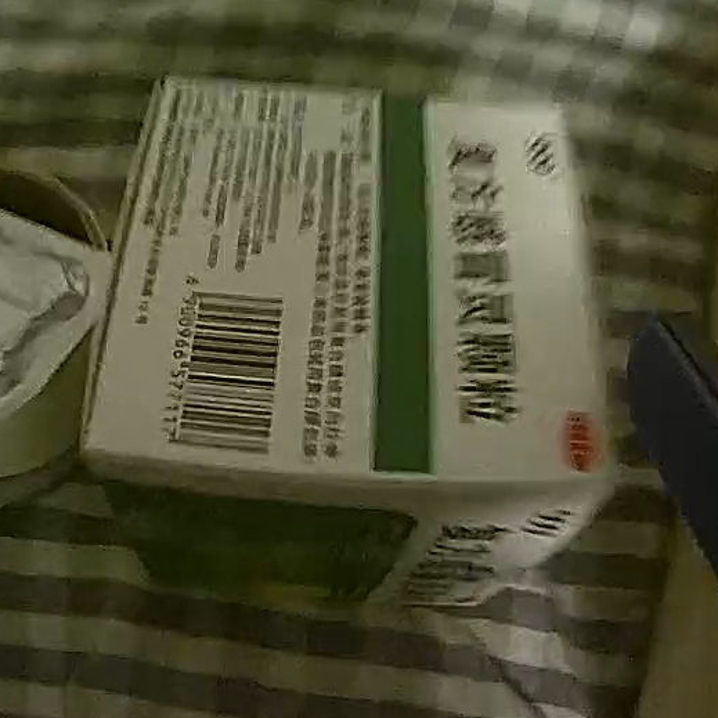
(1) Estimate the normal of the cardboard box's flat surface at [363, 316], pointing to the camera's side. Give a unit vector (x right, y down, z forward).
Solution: x=0.07, y=-0.43, z=-0.90
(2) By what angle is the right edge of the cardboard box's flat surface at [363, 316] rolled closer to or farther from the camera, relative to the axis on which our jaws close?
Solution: 1 degree farther
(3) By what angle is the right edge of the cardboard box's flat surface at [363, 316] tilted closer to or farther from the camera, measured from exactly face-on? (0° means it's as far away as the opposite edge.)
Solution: 4 degrees farther
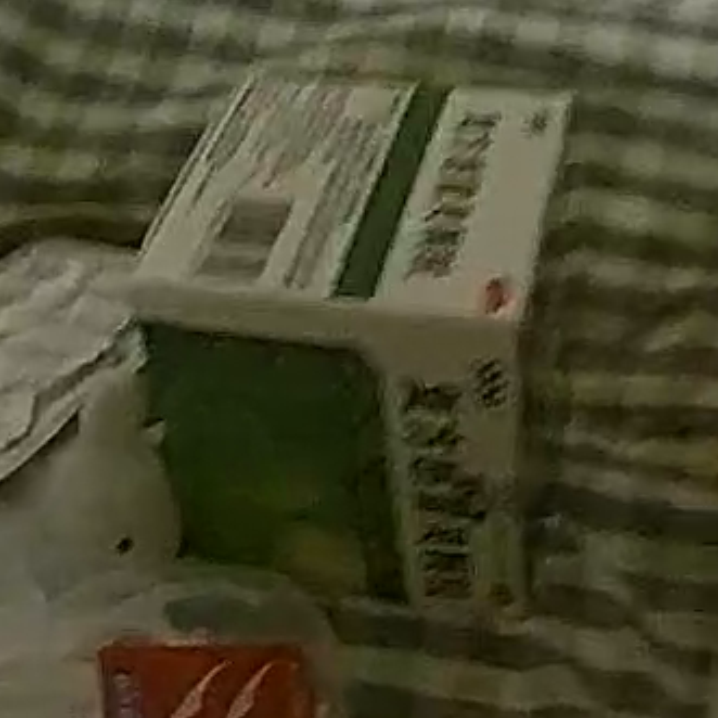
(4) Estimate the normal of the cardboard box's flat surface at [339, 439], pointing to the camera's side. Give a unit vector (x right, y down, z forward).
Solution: x=-0.26, y=0.67, z=-0.70
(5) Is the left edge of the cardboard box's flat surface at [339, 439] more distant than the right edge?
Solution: yes
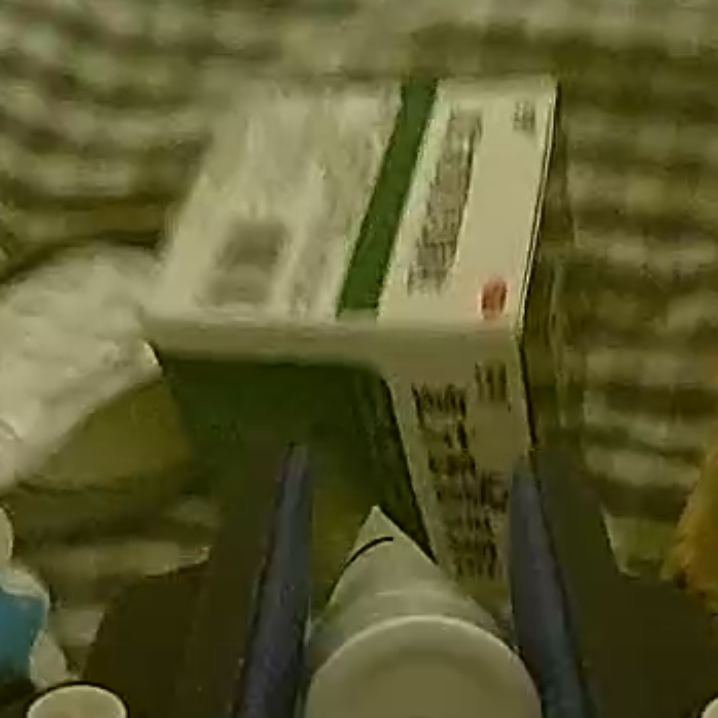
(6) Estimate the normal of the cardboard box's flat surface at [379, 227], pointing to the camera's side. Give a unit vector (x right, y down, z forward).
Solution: x=-0.20, y=-0.66, z=-0.72
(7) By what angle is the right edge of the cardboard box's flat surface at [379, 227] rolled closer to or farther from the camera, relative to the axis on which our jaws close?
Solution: 10 degrees closer
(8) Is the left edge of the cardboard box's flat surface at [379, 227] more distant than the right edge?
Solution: yes
